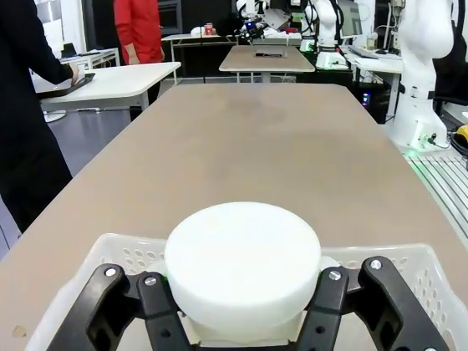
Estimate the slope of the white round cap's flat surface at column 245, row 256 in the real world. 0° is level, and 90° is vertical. 3 degrees.
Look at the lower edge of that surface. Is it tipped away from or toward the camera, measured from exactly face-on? Toward.
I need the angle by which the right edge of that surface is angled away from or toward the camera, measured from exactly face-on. 4 degrees toward.
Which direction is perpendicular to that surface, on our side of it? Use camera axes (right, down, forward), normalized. (-0.06, -0.85, -0.53)
